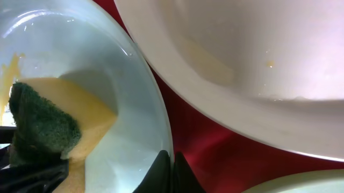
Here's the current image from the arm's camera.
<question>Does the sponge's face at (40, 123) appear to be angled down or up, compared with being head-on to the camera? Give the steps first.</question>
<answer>Normal (right, down, forward): [-0.19, 0.15, -0.97]
Result: Down</answer>
